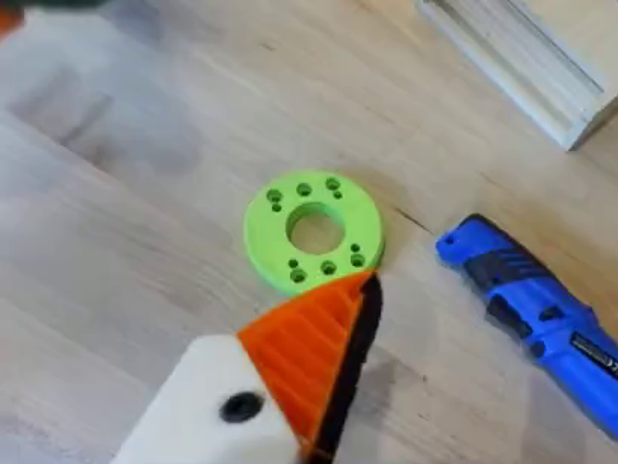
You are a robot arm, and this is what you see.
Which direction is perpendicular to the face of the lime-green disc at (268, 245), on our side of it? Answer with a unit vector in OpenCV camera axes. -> (-0.03, -0.39, -0.92)
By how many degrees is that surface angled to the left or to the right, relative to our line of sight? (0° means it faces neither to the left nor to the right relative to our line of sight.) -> 6° left
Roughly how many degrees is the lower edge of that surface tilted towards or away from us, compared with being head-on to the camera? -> 21° towards
